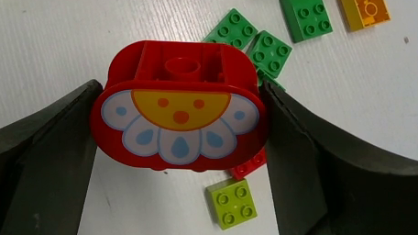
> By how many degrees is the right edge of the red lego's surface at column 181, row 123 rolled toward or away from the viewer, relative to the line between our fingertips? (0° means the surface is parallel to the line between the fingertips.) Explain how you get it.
Normal (right, down, forward): x=0.05, y=0.53, z=-0.85
Line between the fingertips: x=1.00, y=0.01, z=0.03
Result: away by 1°
